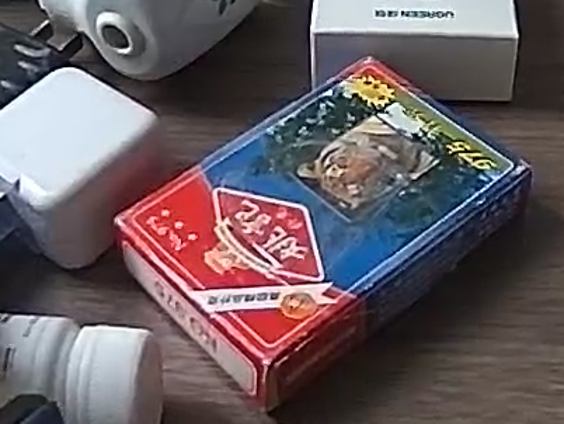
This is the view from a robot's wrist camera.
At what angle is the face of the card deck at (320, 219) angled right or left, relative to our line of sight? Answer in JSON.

{"direction": "left", "degrees": 1}

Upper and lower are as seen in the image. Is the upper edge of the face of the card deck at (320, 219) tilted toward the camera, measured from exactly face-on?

nope

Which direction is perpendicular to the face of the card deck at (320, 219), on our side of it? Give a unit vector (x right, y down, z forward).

x=-0.05, y=-0.66, z=-0.75

